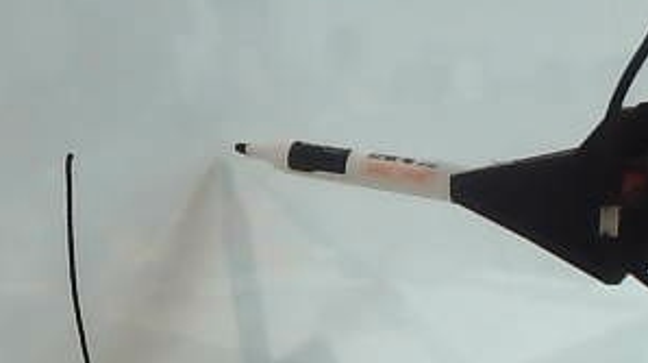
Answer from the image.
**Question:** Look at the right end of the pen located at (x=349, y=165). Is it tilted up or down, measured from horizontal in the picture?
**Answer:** down

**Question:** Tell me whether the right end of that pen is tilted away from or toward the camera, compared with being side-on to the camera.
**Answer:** toward the camera

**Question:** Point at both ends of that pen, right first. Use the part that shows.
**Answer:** (x=459, y=185) and (x=235, y=145)

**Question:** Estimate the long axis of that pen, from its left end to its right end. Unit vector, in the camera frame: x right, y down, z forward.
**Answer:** [0.67, 0.11, -0.73]

